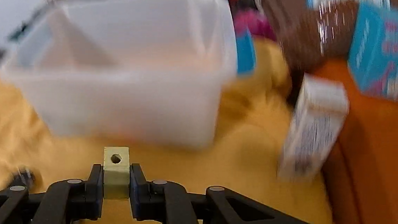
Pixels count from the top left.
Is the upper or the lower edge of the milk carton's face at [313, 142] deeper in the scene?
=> the lower edge
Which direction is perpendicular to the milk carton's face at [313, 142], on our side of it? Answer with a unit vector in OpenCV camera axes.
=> [-0.27, 0.61, -0.74]
